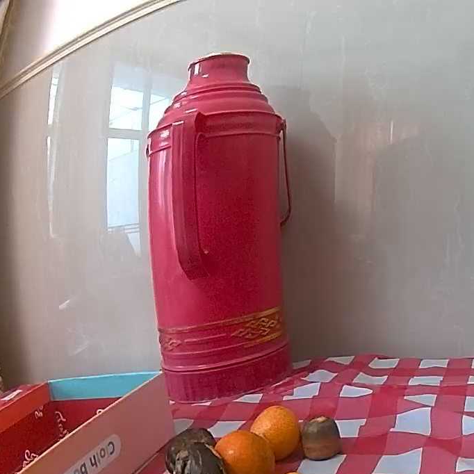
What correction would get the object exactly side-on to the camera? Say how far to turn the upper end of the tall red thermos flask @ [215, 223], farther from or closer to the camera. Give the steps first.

Ends: upper [221, 53]; lower [231, 395]
Axis, lower to upper (right, down, forward): (-0.09, -0.99, -0.04)
Result: Turn it farther from the camera by 1°

